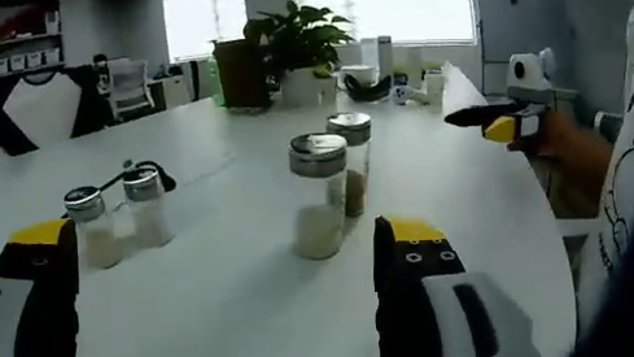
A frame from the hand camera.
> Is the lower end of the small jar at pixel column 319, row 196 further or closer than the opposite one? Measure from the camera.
further
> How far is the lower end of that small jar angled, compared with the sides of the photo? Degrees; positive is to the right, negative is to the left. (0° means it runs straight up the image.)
-3
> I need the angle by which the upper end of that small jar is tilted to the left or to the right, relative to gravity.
1 degree right
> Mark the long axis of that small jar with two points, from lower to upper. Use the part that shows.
column 314, row 259 and column 320, row 133
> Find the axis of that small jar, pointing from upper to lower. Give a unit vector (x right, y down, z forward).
x=-0.01, y=0.88, z=0.47
